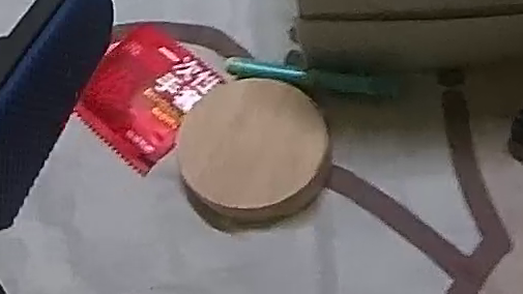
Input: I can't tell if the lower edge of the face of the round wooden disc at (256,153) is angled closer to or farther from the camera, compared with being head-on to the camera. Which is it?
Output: closer
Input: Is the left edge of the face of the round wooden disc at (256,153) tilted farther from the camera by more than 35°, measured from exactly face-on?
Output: no
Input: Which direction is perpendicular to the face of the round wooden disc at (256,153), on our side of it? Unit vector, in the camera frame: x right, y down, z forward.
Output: [-0.20, -0.42, -0.88]
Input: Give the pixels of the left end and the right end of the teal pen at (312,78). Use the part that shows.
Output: (224,63) and (400,89)
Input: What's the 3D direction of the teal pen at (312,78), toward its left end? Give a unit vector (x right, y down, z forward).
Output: [-0.98, -0.16, 0.10]
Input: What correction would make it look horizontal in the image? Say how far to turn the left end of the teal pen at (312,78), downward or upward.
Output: turn it 8° down
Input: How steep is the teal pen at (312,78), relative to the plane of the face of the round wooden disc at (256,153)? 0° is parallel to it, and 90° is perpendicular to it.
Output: 10°
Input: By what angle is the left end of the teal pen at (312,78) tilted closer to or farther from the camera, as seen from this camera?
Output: 3° farther
